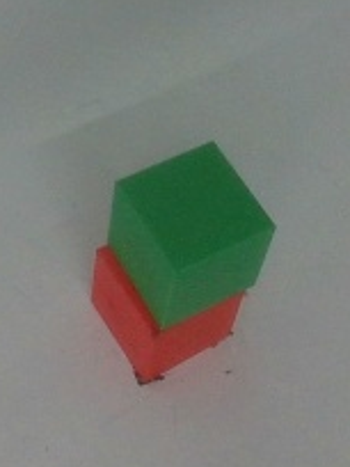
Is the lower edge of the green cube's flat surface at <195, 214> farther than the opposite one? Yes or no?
no

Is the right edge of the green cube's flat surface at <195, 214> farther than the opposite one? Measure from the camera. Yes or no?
yes

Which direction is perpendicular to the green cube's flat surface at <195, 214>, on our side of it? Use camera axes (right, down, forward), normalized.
x=0.13, y=-0.50, z=-0.86

